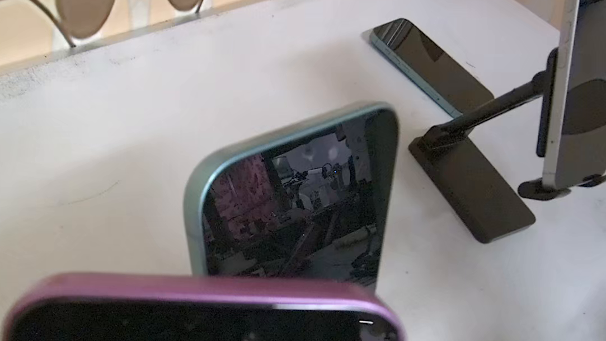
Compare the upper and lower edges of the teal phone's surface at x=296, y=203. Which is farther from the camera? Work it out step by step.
Normal (right, down, forward): x=0.69, y=0.21, z=-0.69
Result: the lower edge
